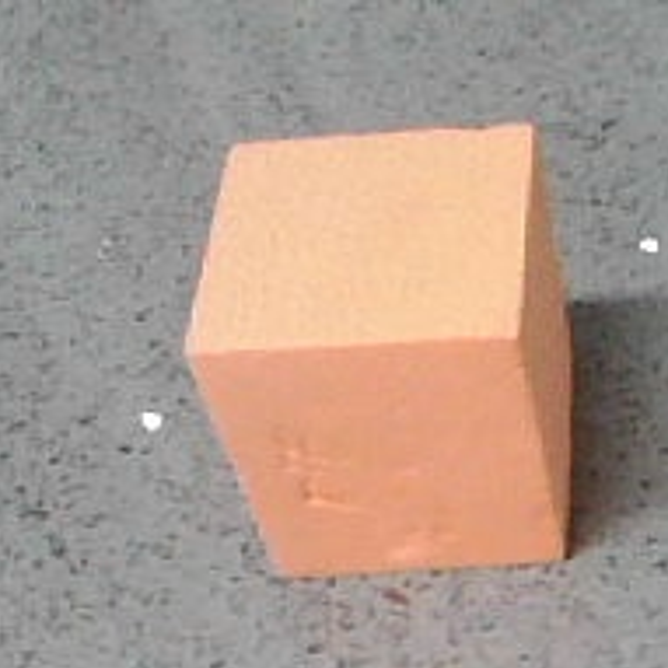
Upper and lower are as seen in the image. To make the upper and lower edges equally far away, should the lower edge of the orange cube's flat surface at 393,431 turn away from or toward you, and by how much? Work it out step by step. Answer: Normal (right, down, forward): [-0.11, 0.68, -0.73]
Result: turn it toward me by 46 degrees
